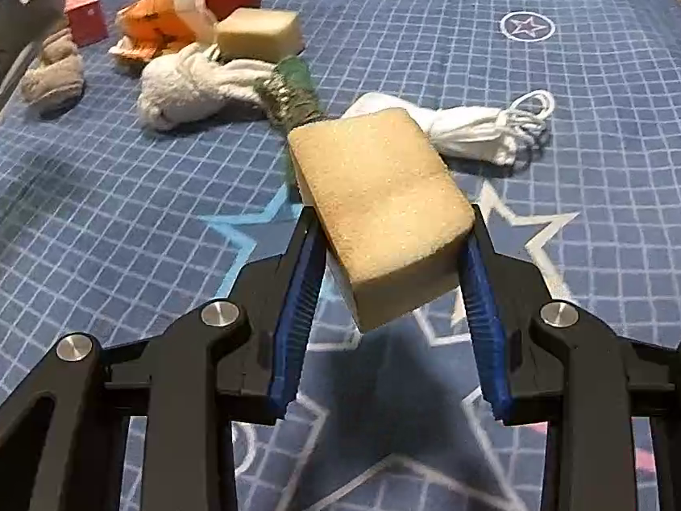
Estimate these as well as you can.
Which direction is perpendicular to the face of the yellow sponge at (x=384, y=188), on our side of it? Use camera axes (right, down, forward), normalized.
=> (-0.02, -0.43, -0.90)
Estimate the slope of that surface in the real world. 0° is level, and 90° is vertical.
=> 13°
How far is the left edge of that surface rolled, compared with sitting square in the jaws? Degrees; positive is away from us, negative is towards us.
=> -3
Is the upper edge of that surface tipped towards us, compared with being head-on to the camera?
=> no
